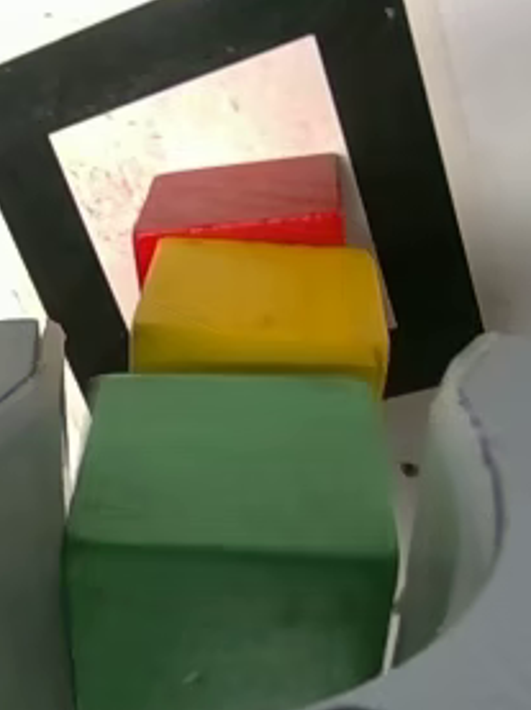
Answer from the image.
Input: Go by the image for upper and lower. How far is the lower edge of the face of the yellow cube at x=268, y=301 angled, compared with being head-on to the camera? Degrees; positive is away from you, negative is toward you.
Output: -62
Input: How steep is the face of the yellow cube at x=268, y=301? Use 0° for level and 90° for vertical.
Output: 86°.
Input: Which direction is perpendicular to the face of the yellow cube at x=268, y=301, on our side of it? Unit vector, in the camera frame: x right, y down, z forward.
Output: [0.03, -0.86, -0.51]
